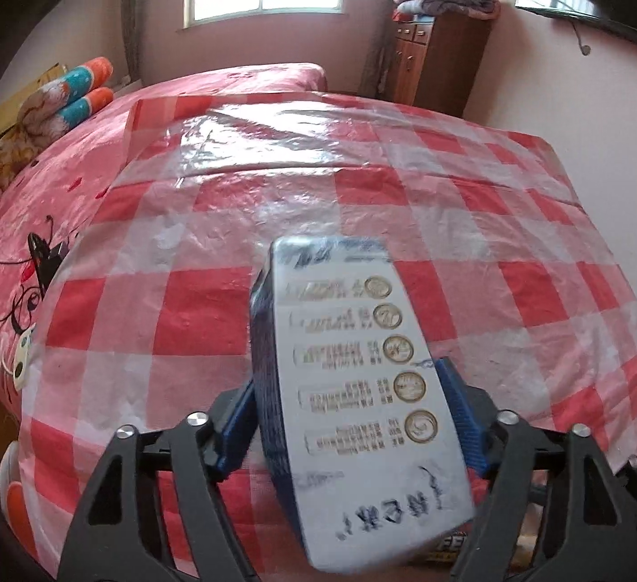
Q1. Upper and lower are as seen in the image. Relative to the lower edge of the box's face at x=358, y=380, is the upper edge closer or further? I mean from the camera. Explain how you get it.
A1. Normal (right, down, forward): (0.05, -0.63, -0.78)
Result: Further

